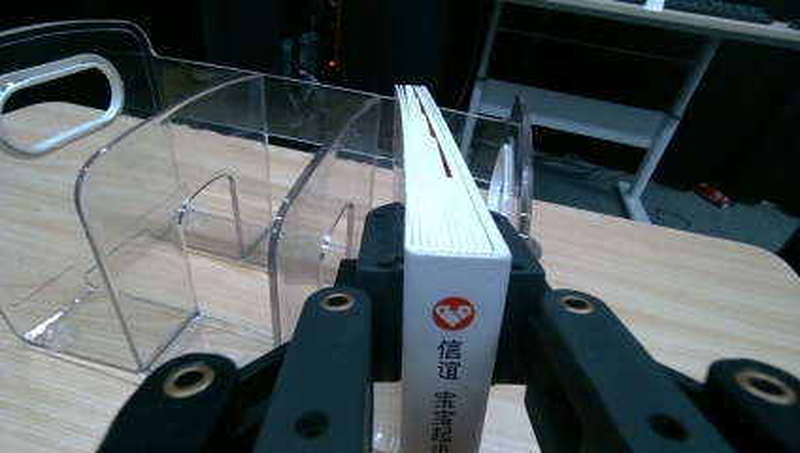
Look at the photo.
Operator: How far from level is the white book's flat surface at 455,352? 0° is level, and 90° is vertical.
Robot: 78°
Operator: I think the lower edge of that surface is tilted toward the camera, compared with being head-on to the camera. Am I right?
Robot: nope
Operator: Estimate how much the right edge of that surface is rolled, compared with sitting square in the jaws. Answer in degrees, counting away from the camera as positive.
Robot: 2
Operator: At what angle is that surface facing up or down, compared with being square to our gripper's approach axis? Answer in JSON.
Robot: {"direction": "down", "degrees": 6}
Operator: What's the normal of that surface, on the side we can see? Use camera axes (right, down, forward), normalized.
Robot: (0.04, 0.41, -0.91)
